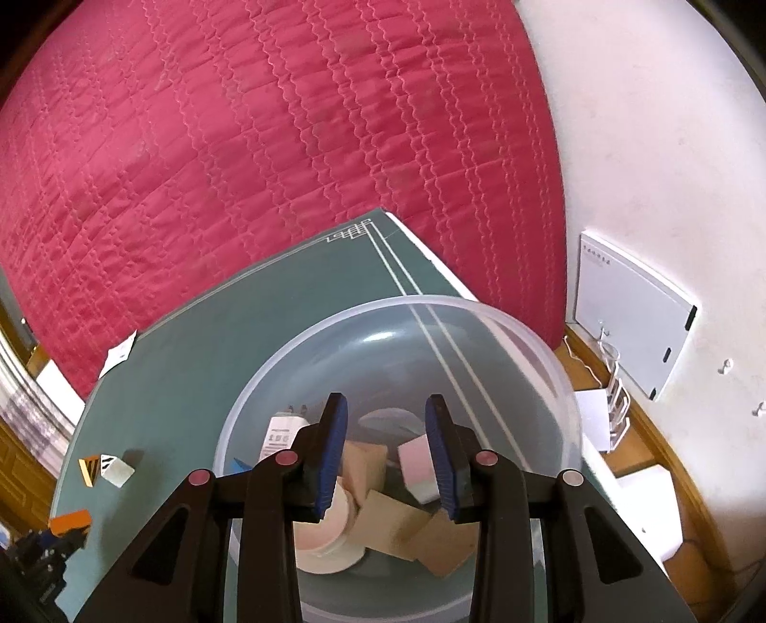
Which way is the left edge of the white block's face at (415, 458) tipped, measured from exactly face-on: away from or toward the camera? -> away
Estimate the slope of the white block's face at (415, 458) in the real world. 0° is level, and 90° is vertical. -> 19 deg
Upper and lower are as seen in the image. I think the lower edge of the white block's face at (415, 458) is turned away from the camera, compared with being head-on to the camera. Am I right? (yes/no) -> no
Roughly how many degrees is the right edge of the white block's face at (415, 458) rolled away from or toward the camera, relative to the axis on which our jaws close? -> 22 deg toward
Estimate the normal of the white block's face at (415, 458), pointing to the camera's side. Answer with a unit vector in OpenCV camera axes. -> (-0.37, -0.88, -0.28)
